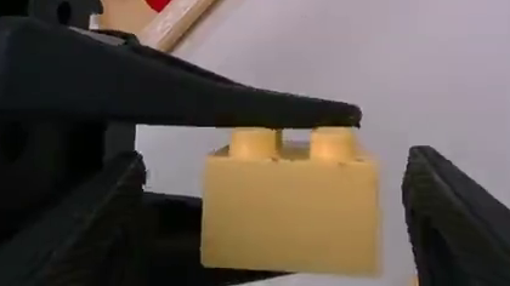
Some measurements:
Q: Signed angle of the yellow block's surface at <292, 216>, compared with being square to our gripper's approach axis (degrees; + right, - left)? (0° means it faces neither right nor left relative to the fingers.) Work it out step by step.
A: Normal (right, down, forward): x=-0.15, y=0.09, z=-0.99
Fingers: x=0.04, y=-0.68, z=0.74
Result: -7
